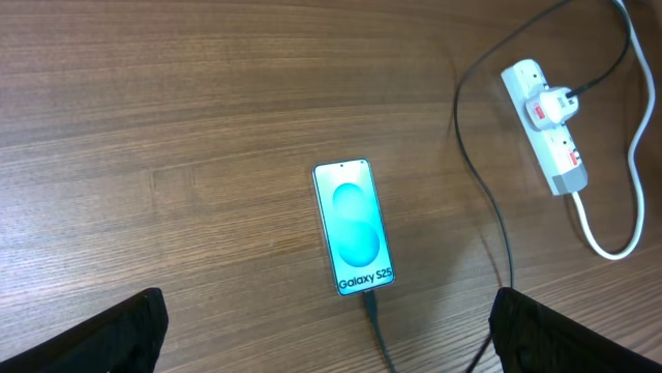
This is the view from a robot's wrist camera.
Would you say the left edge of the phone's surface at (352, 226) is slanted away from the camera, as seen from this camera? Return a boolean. False
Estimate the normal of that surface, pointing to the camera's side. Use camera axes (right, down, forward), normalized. x=0.28, y=-0.20, z=-0.94
